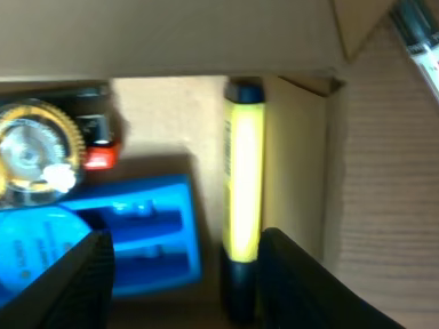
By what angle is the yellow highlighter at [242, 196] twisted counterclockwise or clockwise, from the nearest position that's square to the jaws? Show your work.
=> Ends: upper [249, 82]; lower [235, 322]
Axis, lower to upper (right, down, forward): [0.04, -0.95, -0.31]
Fingers: [-0.08, -0.52, 0.85]
Result: CW by 1°
